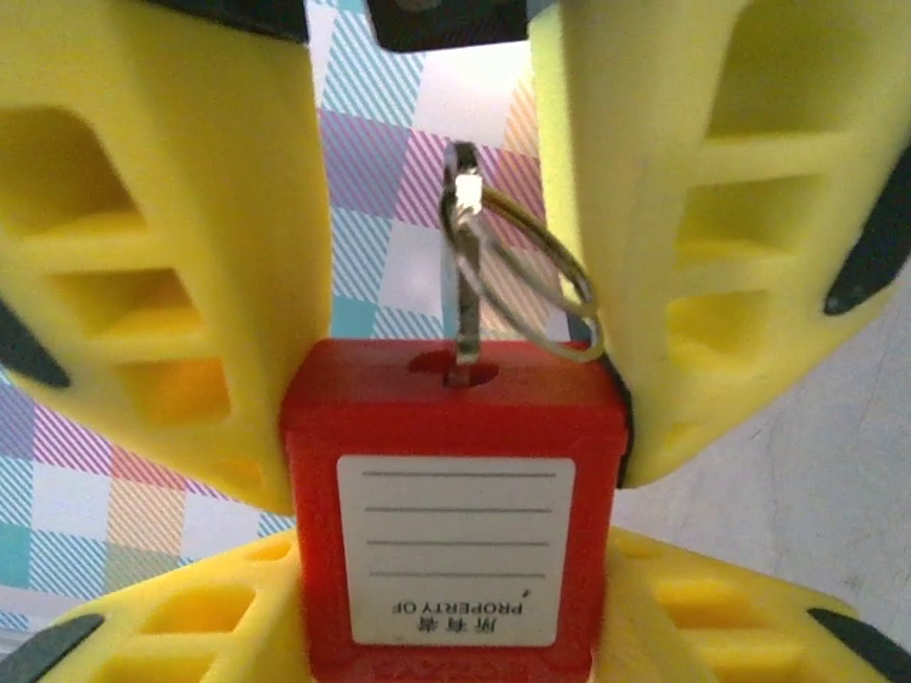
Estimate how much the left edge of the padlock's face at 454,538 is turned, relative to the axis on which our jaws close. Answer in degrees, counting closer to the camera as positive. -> -1
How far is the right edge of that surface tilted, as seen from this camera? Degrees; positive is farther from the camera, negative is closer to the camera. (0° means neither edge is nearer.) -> 0
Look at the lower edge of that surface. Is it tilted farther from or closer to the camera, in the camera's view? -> Farther from the camera.
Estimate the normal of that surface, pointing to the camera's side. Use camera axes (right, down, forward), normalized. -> [0.00, 0.37, -0.93]
